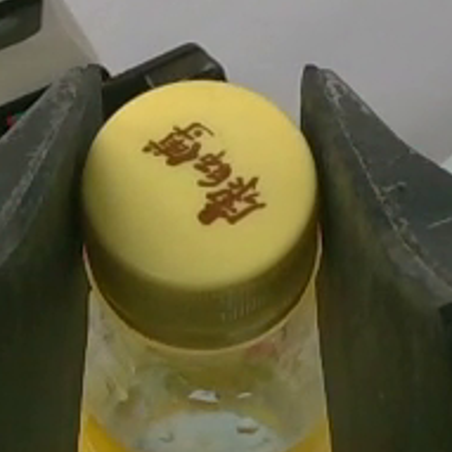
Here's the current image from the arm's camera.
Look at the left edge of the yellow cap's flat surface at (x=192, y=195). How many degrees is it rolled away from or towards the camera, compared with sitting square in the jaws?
Away from the camera by 4°.
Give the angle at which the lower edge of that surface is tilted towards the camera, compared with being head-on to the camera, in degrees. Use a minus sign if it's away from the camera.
25
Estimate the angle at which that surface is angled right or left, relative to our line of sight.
Left by 6°.
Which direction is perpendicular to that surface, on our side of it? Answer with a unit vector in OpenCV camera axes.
(-0.06, -0.40, -0.92)
